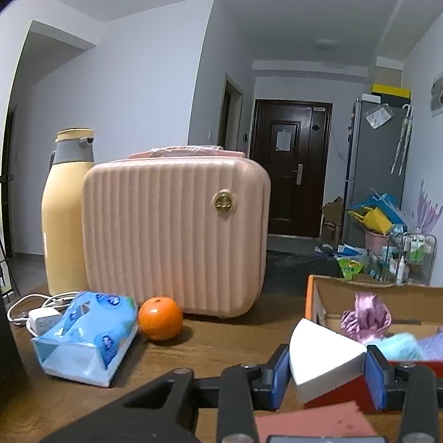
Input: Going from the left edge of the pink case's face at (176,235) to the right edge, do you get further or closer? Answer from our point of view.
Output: Closer.
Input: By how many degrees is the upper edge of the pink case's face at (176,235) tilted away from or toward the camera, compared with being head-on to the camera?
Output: Toward the camera by 12°.
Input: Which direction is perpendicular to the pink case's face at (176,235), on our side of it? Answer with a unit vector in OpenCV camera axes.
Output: x=-0.26, y=0.14, z=-0.96
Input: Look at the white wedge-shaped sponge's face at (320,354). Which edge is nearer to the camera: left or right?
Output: The right edge.
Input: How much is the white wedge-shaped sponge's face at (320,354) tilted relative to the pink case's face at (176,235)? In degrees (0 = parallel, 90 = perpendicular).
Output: 81°.
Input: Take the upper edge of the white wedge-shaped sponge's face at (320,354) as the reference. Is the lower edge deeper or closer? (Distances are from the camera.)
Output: Closer.
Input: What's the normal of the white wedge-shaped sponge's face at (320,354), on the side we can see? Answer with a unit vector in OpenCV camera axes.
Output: x=-0.25, y=-0.94, z=-0.24
